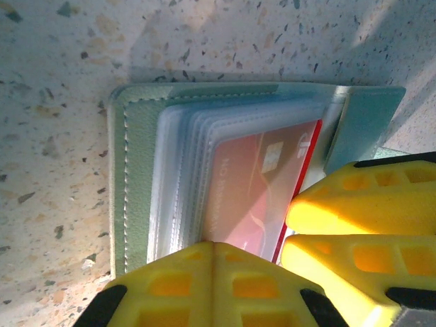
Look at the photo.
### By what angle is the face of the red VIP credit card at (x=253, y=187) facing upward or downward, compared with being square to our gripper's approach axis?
Down by 6 degrees.

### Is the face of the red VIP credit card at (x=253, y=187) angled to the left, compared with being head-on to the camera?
No.

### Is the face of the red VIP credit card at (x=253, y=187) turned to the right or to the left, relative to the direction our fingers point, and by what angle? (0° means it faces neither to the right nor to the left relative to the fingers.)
Right by 40 degrees.

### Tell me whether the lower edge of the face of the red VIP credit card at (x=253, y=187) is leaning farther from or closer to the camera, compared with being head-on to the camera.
Farther.

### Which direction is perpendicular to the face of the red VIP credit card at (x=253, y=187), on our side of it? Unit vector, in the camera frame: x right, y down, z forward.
(0.64, 0.44, -0.63)

